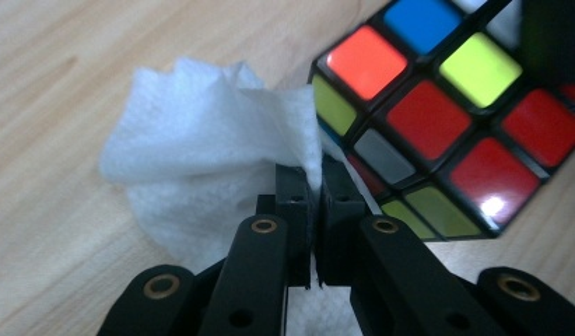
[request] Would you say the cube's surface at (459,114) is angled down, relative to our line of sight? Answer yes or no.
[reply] no
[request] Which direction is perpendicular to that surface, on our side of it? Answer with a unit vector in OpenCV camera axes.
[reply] [0.05, -0.23, -0.97]
